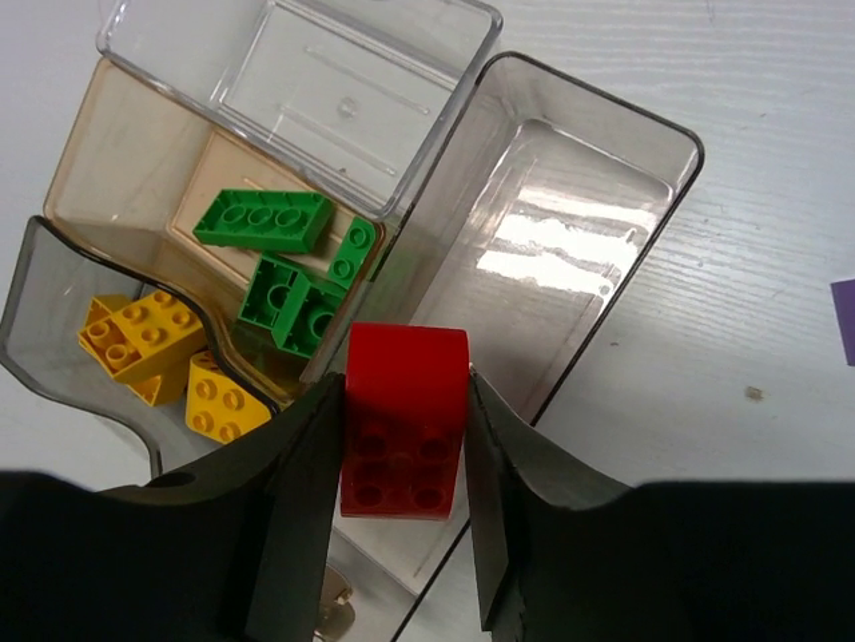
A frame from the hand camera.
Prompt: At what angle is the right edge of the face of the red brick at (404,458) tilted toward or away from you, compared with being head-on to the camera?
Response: 1 degree away from me.

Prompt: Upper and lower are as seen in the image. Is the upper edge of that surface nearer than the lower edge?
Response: Yes.

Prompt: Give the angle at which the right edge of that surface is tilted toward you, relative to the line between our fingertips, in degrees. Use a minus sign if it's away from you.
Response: -4

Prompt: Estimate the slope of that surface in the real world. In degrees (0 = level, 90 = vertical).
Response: 32 degrees.

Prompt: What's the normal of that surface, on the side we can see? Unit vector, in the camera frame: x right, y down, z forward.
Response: (0.06, 0.40, -0.91)

